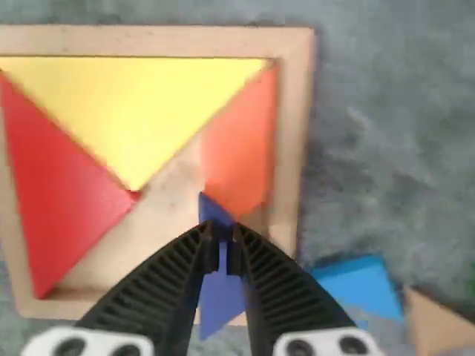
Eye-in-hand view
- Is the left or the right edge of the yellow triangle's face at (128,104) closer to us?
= right
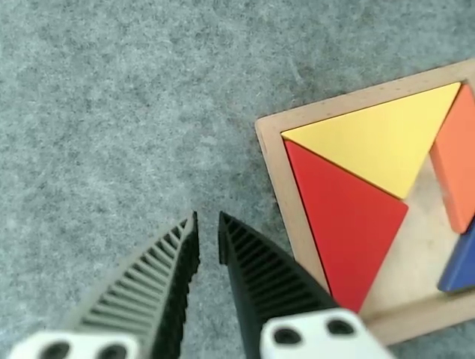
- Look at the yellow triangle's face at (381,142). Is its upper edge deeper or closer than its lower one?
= deeper
